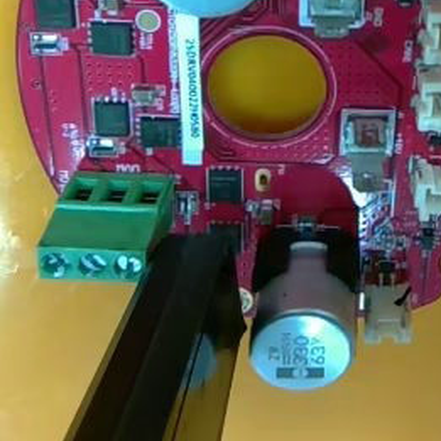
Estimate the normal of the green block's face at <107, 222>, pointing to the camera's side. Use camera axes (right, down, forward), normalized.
(0.03, -0.60, -0.80)

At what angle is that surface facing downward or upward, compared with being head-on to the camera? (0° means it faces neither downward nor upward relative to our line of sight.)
37° upward

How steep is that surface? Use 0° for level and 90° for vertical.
77°

